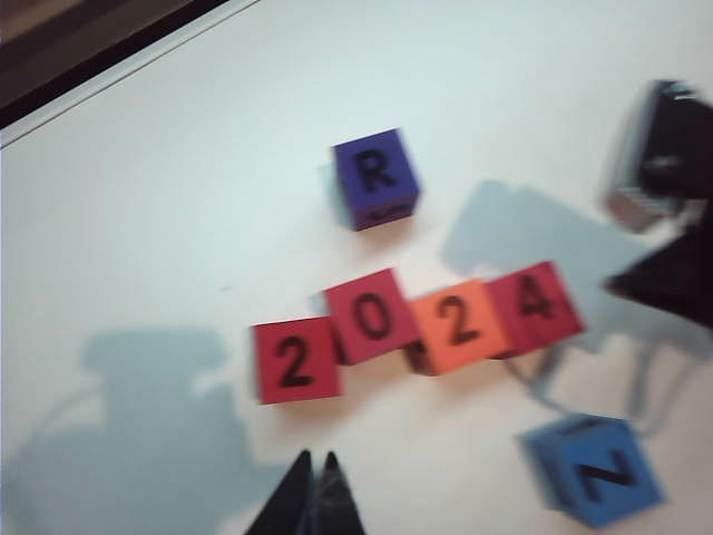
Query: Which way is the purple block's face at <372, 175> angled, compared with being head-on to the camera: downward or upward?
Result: Up.
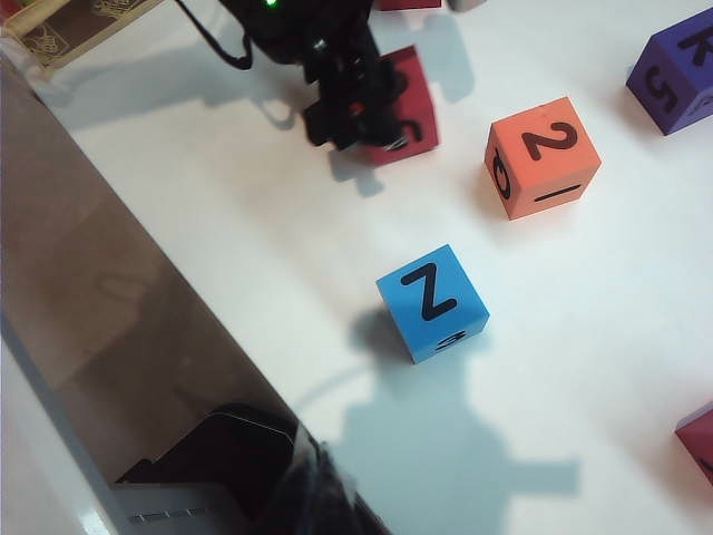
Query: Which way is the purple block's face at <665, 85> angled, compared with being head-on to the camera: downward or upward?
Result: Down.
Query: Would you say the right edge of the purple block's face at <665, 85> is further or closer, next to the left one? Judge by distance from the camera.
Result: Closer.
